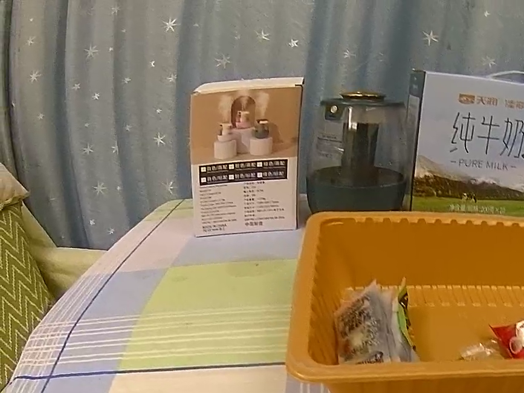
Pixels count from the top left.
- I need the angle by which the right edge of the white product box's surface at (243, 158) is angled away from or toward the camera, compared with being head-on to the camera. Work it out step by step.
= Normal (right, down, forward): x=-0.10, y=0.25, z=-0.96
Result: 9 degrees toward the camera.
